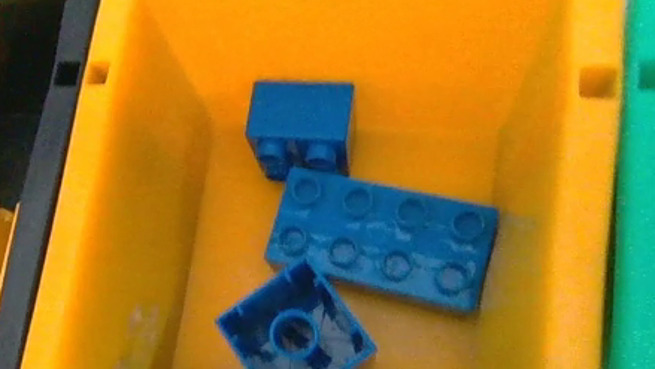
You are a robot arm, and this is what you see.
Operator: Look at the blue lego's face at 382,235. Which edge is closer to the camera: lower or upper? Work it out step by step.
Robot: Normal (right, down, forward): (-0.09, -0.30, -0.95)
Result: lower
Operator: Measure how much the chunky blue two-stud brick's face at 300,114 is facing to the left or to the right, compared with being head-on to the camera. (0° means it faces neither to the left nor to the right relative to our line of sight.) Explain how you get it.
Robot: Normal (right, down, forward): (-0.10, -0.33, -0.94)
Result: 9° left
